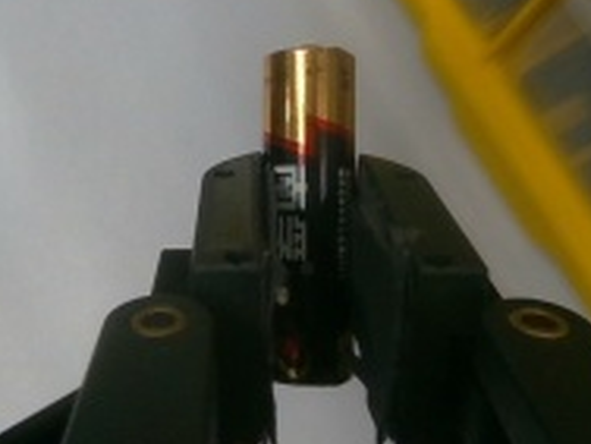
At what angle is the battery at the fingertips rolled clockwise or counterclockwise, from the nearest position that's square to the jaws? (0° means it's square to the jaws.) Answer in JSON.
{"direction": "counterclockwise", "degrees": 1}
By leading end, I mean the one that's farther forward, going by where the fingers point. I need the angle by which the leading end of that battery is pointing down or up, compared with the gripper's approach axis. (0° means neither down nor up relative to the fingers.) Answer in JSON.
{"direction": "up", "degrees": 74}
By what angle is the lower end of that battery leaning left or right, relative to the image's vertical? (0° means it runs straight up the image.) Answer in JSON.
{"direction": "right", "degrees": 1}
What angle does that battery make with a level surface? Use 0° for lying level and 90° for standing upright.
14 deg
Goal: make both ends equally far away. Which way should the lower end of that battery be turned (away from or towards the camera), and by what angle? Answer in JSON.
{"turn": "towards", "degrees": 5}
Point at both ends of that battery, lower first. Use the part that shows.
(313, 383) and (309, 48)
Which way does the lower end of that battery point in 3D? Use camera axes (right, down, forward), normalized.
x=0.01, y=1.00, z=0.10
